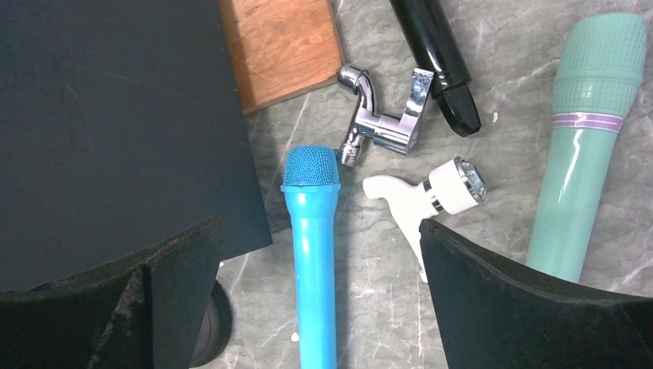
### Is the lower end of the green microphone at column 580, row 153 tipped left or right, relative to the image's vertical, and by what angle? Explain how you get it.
Ends: lower column 548, row 274; upper column 618, row 12
Result: 15 degrees left

